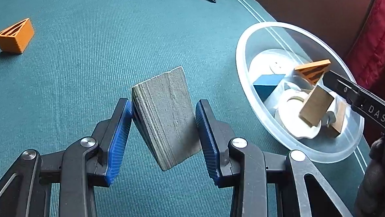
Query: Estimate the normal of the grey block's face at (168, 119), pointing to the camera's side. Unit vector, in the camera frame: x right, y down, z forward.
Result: (0.52, 0.17, -0.84)
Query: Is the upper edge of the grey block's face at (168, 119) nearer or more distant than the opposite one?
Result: Nearer.
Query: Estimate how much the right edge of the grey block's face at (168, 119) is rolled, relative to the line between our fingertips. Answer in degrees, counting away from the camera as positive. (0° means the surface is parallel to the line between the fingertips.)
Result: 22
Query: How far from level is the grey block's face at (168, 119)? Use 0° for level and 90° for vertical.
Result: 42 degrees.
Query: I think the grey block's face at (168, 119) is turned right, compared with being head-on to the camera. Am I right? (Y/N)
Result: Y
